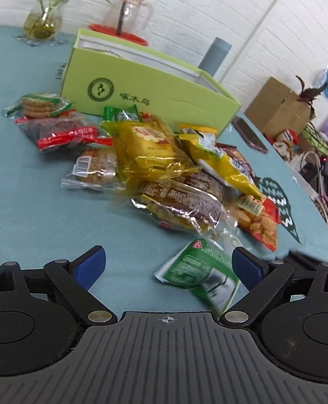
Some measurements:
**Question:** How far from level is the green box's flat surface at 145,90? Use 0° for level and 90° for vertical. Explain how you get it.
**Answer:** Normal (right, down, forward): x=0.30, y=0.76, z=-0.58
Up: x=0.43, y=-0.62, z=-0.65
Result: 88 degrees.

